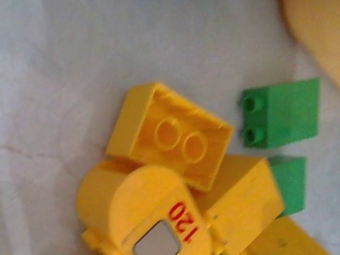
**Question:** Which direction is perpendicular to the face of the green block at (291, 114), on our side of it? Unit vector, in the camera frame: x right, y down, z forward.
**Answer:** [0.62, 0.01, -0.79]

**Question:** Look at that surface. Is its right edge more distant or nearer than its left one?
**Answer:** More distant.

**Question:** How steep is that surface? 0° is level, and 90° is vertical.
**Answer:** 1 degree.

